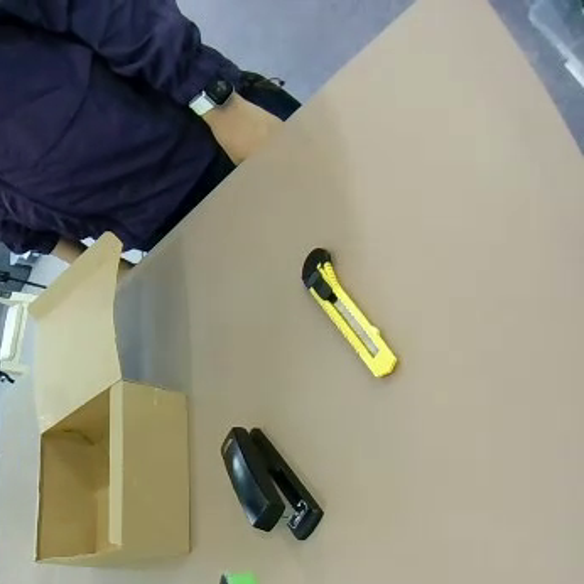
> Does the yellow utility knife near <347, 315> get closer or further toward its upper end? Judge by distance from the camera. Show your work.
Ends: upper <303, 258>; lower <388, 373>
Axis, lower to upper (right, down, forward): (-0.44, -0.60, 0.67)
Result: further
